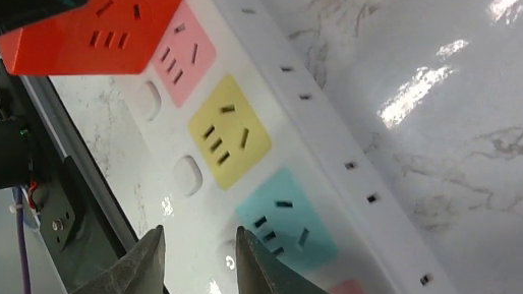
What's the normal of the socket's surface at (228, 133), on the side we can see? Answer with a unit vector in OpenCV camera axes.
[-0.64, 0.11, -0.76]

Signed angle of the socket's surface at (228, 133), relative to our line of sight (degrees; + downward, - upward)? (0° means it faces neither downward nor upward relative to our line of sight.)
7

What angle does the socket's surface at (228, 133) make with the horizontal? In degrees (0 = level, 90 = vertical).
1 degree.

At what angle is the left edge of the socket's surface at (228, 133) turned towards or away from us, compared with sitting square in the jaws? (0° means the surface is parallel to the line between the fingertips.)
Away by 48 degrees.

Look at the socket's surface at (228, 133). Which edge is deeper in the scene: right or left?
Left.

